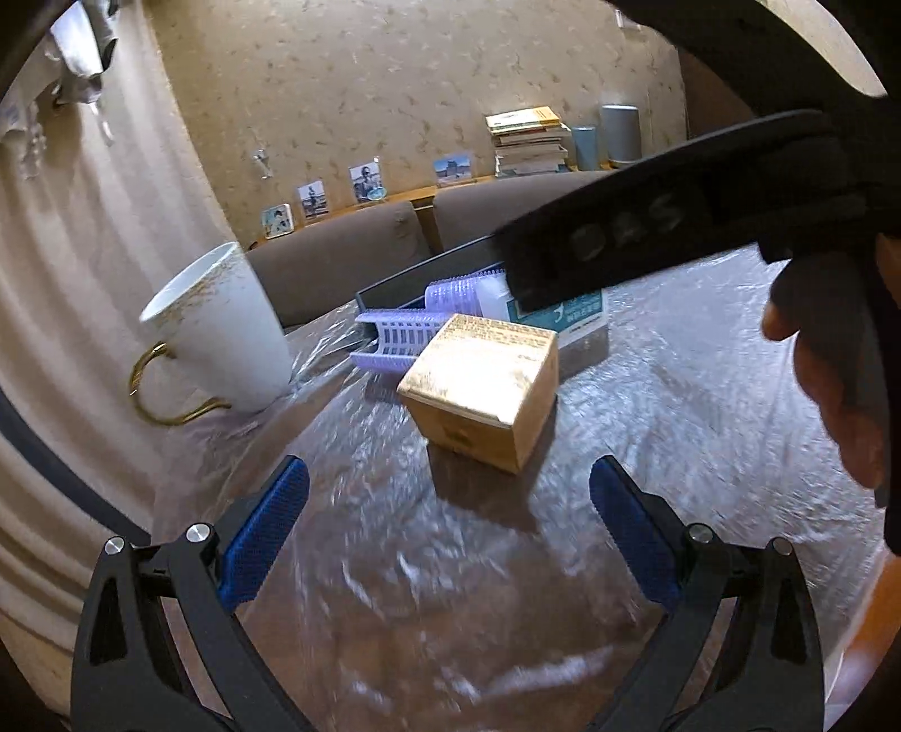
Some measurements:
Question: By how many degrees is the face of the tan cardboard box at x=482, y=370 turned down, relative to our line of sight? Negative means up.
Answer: -41

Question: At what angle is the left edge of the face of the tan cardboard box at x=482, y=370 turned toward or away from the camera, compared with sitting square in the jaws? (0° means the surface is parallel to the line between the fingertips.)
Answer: 14° away from the camera.

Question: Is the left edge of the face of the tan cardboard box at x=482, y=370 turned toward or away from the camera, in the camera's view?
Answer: Away from the camera.

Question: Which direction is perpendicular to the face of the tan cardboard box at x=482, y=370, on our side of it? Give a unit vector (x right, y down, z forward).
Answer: [-0.22, -0.66, -0.72]

